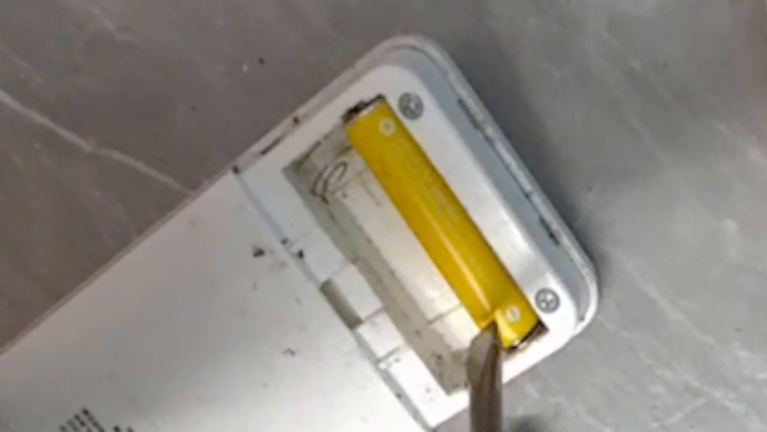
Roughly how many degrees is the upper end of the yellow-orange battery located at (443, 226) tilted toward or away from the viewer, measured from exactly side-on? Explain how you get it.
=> Ends: upper (362, 106); lower (522, 344)
Axis, lower to upper (right, down, forward): (-0.59, -0.81, -0.06)
Result: 6 degrees toward
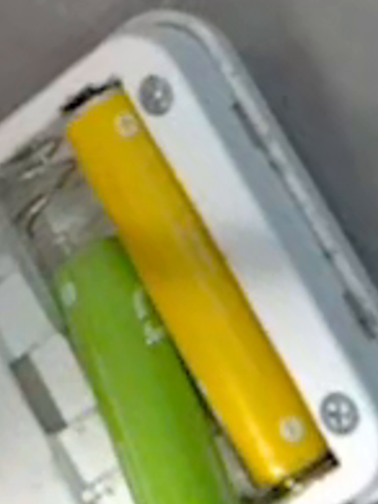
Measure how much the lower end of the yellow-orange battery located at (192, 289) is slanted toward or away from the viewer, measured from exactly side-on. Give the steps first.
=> Ends: lower (301, 480); upper (86, 102)
Axis, upper to lower (right, down, forward): (0.51, 0.85, -0.10)
Result: 5 degrees toward
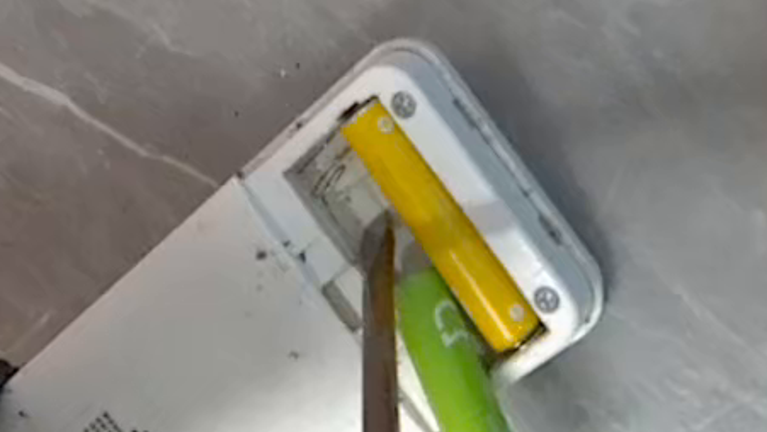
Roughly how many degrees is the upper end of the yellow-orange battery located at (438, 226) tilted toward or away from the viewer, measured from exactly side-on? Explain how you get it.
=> Ends: upper (353, 109); lower (522, 343)
Axis, lower to upper (right, down, forward): (-0.61, -0.79, -0.04)
Result: 4 degrees toward
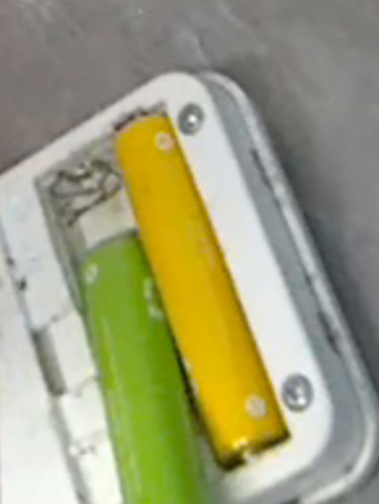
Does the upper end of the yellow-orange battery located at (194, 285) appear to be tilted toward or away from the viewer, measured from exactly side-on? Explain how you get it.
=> Ends: upper (133, 119); lower (257, 460)
Axis, lower to upper (right, down, forward): (-0.33, -0.85, 0.41)
Result: away
